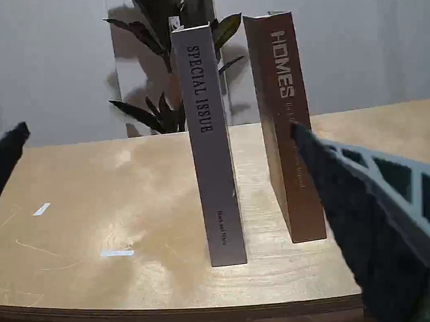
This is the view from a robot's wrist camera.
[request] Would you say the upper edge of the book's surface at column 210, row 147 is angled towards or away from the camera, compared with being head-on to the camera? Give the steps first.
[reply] Normal (right, down, forward): (0.01, 0.37, -0.93)
Result: Towards
